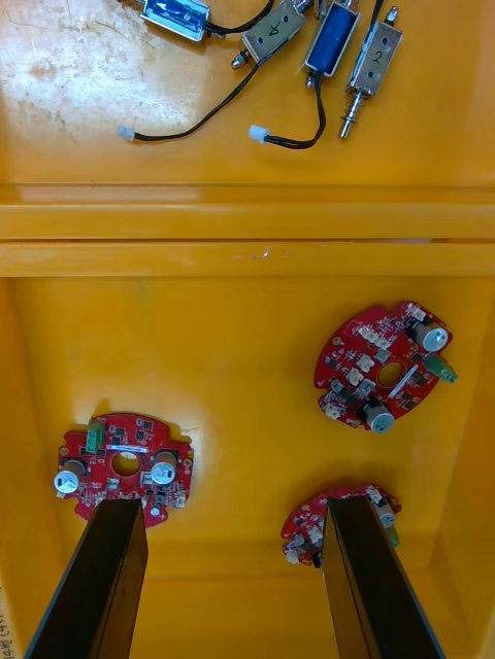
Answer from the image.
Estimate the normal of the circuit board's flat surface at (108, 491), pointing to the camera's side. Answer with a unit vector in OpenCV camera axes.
x=0.08, y=0.22, z=-0.97

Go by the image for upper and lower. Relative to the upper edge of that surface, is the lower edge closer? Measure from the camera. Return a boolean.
false

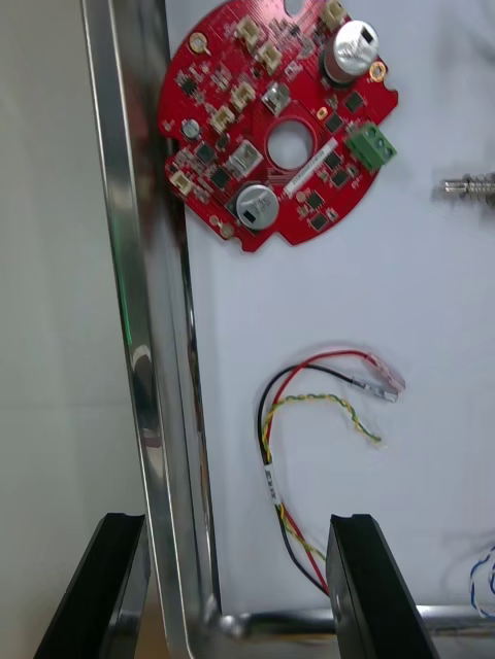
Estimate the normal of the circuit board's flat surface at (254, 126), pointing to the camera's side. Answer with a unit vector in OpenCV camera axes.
x=0.09, y=0.33, z=-0.94

